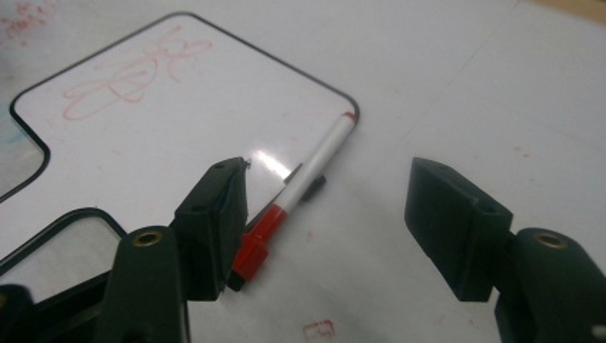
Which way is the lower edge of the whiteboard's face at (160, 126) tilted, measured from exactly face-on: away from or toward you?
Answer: toward
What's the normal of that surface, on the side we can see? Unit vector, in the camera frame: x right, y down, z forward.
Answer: [-0.01, -0.55, -0.83]
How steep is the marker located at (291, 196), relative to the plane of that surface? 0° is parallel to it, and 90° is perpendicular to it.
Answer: 1°
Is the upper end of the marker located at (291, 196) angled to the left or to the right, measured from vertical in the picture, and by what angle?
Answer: right by 37°
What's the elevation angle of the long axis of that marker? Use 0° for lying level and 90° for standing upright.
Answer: 1°
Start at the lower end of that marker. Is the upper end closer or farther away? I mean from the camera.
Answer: farther away
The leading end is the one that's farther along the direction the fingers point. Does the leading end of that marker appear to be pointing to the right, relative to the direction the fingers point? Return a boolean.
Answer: true
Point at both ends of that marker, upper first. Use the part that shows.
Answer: (353, 112) and (226, 284)
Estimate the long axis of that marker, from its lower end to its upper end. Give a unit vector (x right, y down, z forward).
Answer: [0.53, -0.70, 0.48]
